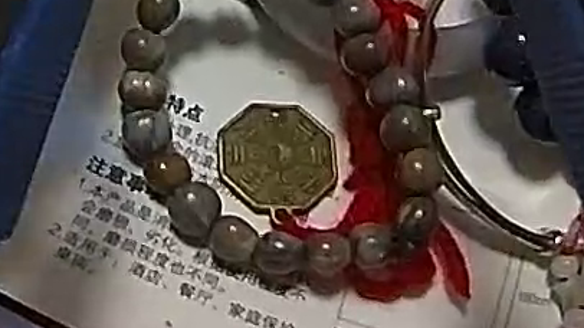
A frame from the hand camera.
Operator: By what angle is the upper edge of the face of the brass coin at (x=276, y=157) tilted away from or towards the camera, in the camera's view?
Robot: Away from the camera by 21 degrees
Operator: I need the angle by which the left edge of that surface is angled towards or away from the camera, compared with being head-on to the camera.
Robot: Towards the camera by 9 degrees
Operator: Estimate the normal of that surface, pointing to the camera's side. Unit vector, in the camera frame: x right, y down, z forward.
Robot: (0.15, -0.35, -0.92)
